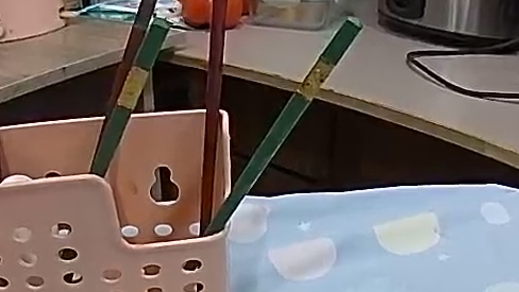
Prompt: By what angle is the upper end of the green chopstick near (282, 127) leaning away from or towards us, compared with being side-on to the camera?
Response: 26 degrees towards.

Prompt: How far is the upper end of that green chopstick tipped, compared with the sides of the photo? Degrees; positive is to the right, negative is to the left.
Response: 34

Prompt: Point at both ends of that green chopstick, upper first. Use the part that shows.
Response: (356, 19) and (209, 237)

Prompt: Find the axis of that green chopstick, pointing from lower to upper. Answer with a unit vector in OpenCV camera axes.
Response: x=0.48, y=-0.75, z=-0.47

